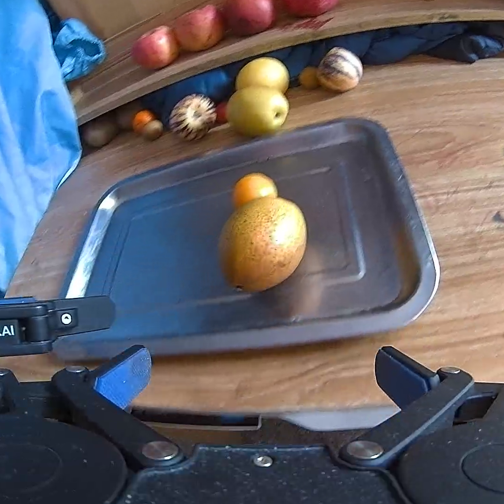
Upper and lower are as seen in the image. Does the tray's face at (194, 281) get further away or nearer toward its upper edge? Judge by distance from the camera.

further away

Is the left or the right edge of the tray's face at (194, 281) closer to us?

right

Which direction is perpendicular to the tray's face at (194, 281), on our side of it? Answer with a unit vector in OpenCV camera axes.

(-0.35, -0.57, -0.74)

